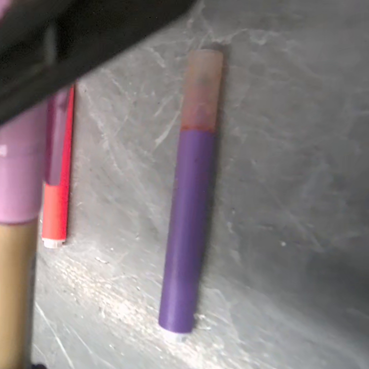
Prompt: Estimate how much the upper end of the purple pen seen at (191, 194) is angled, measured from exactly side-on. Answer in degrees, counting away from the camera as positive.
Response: 1

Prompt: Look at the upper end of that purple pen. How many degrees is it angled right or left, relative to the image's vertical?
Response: 7 degrees right

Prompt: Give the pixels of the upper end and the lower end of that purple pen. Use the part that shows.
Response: (208, 49) and (175, 334)

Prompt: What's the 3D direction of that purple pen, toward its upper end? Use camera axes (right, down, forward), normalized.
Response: x=0.10, y=-0.99, z=0.03

